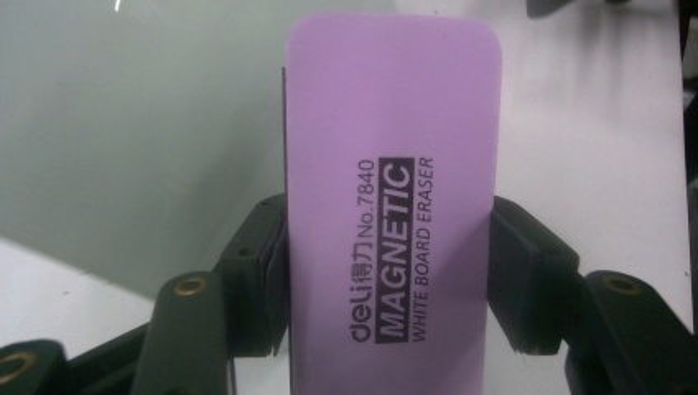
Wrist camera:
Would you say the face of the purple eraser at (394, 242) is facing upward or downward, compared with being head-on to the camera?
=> Down.
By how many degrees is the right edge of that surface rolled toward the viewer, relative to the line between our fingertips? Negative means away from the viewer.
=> -1
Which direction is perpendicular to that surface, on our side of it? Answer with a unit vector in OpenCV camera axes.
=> x=0.02, y=0.14, z=-0.99
